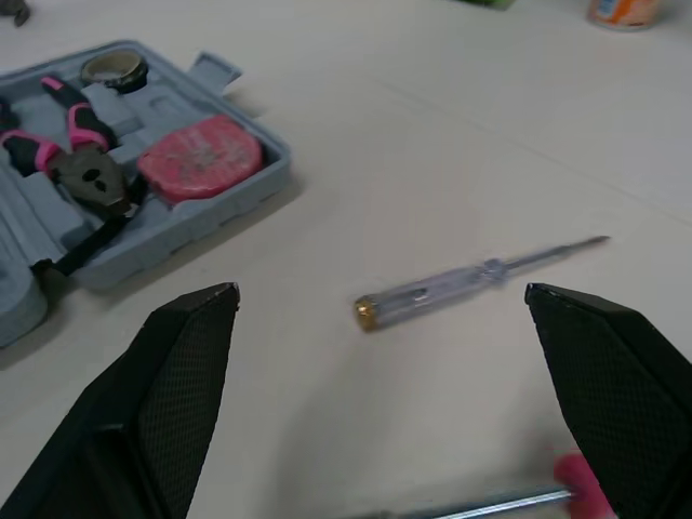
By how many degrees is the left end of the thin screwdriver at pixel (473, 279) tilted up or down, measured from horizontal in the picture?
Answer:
18° down
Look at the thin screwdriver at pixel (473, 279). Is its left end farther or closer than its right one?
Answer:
closer
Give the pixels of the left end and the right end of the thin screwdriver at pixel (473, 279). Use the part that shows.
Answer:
(356, 317) and (608, 236)
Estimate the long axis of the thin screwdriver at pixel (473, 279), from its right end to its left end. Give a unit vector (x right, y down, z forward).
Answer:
(-0.93, 0.26, -0.25)
